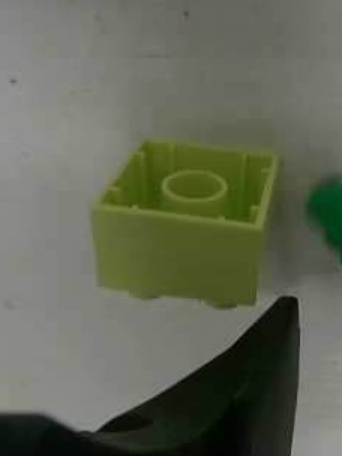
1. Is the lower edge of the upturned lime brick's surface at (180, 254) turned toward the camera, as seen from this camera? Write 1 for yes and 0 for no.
0
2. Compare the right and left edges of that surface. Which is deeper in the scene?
Left
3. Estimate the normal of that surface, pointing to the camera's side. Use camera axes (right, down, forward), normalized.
(-0.24, 0.52, -0.82)
